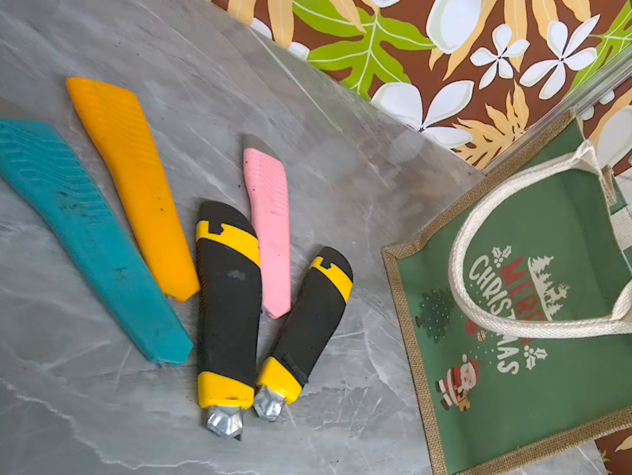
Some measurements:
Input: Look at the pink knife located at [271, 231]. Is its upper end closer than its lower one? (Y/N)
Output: N
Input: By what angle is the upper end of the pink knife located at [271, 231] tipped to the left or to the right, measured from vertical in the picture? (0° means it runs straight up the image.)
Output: 6° to the left
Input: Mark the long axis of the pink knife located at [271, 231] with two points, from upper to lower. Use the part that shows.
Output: [261, 135] and [280, 318]
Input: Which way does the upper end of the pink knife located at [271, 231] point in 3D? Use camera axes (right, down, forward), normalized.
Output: [-0.08, -0.83, 0.55]
